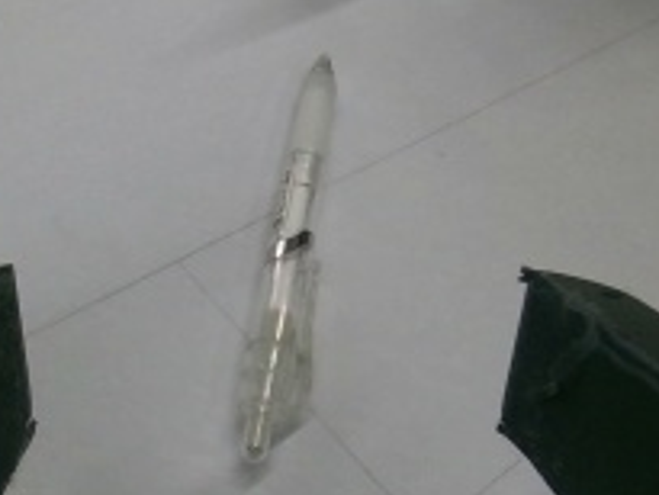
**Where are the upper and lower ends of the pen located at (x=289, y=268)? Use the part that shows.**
(x=317, y=55) and (x=263, y=463)

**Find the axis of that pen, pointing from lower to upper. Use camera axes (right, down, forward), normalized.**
[0.06, -0.72, 0.69]

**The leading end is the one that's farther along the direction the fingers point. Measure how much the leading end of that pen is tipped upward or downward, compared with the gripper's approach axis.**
40° up

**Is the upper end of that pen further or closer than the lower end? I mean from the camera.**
further

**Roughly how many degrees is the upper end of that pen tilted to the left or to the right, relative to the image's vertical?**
7° right

